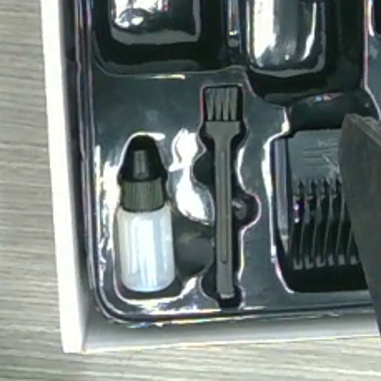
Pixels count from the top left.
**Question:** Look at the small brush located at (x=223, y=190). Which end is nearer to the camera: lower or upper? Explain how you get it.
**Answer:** Ends: upper (x=221, y=85); lower (x=226, y=302)
Axis, lower to upper (right, down, forward): (-0.02, -0.96, -0.29)
Result: Upper.

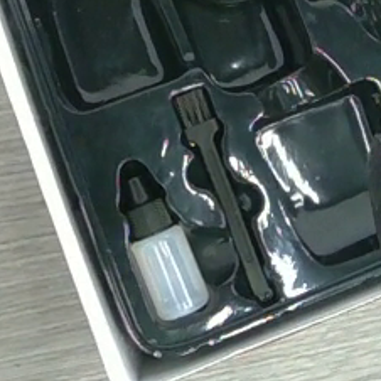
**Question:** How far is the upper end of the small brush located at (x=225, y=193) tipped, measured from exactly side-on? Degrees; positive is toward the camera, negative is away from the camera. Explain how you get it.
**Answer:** Ends: upper (x=187, y=90); lower (x=265, y=302)
Axis, lower to upper (right, down, forward): (-0.34, -0.94, -0.02)
Result: 2

